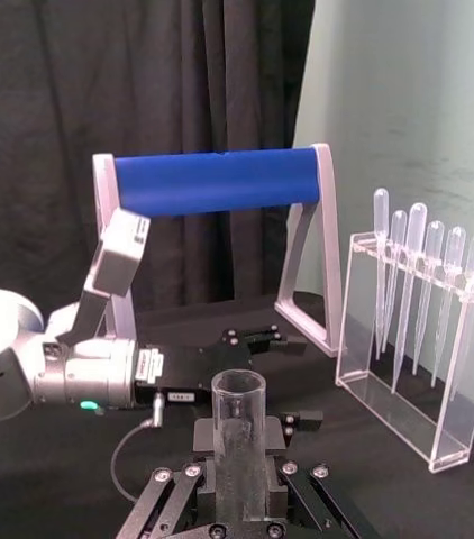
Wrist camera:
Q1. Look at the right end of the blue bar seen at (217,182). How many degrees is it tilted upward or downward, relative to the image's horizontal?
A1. 4° up

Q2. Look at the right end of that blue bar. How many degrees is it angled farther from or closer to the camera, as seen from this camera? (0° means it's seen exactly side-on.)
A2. 24° farther

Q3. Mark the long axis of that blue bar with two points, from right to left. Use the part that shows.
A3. (318,175) and (117,189)

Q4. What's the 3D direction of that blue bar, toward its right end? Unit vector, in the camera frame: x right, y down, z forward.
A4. [0.90, -0.13, 0.41]

